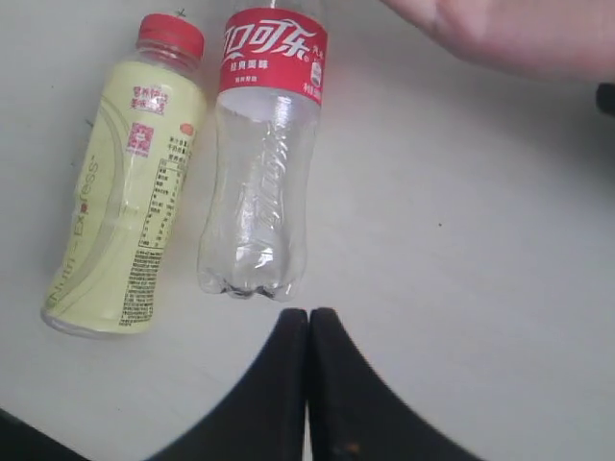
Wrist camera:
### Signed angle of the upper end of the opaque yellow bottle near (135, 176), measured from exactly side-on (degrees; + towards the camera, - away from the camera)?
-4

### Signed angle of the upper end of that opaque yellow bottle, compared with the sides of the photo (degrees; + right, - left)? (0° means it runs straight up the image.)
17

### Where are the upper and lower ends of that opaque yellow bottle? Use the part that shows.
(182, 20) and (86, 336)

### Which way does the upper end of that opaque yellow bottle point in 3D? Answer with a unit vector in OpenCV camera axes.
(0.26, -0.96, 0.05)

